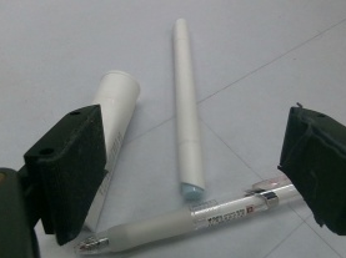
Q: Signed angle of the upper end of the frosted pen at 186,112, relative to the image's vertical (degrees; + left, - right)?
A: 4
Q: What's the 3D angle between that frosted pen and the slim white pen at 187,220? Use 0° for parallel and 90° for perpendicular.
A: 77 degrees
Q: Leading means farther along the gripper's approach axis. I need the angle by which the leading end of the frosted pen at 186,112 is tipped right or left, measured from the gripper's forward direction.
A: 2 degrees left
